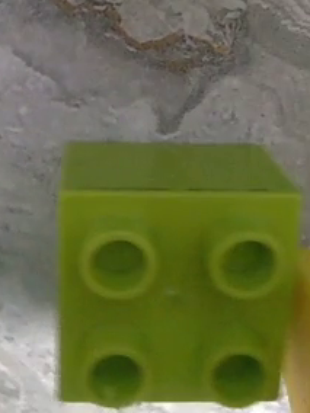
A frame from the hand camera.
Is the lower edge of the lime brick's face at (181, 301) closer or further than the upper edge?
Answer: further
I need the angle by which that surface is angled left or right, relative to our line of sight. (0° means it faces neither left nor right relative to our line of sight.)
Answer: 7 degrees right
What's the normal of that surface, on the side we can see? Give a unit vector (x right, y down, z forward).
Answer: x=0.07, y=0.39, z=-0.92
